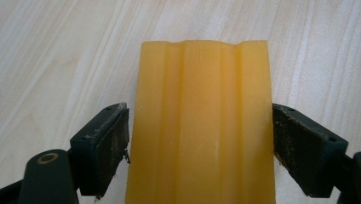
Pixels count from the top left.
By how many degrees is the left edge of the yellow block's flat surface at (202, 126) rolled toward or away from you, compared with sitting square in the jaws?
Away by 5°.
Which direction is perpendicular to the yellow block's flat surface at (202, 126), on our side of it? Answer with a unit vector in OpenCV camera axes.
x=-0.09, y=-0.22, z=-0.97
